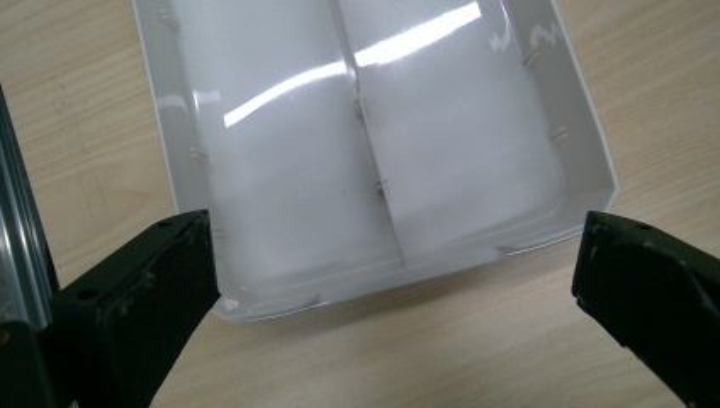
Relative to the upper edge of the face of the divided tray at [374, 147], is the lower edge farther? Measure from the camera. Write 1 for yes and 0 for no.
0
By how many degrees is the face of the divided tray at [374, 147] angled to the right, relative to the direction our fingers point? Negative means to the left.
-6
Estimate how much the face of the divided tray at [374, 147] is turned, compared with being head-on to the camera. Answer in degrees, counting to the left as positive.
3
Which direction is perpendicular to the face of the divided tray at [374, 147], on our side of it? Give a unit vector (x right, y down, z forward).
[-0.09, -0.08, -0.99]
